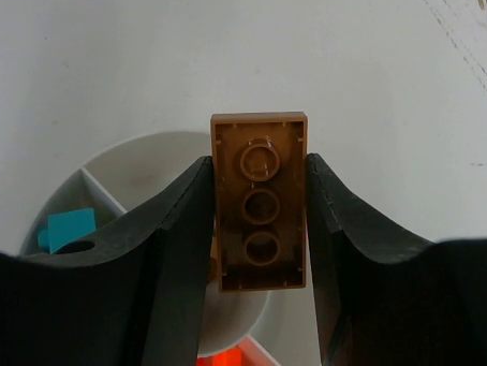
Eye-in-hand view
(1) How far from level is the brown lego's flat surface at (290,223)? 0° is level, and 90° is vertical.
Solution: 40 degrees.
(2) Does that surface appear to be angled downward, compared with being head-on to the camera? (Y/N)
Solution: Y
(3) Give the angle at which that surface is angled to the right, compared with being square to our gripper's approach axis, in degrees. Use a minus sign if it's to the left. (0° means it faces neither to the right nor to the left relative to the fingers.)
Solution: 6
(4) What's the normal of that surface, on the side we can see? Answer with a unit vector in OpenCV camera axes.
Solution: (0.01, 0.35, -0.94)
